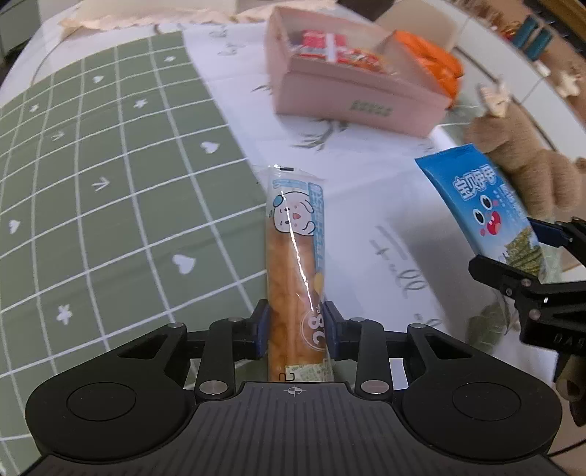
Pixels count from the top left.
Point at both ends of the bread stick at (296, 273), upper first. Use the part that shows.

(295, 163) and (296, 382)

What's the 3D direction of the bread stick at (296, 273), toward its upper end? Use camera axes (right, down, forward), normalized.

[0.00, -0.93, 0.37]

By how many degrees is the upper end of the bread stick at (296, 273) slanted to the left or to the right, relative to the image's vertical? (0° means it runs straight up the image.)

0 degrees

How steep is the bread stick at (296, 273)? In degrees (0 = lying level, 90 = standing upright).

5 degrees

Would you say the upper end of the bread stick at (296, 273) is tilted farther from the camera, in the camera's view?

yep

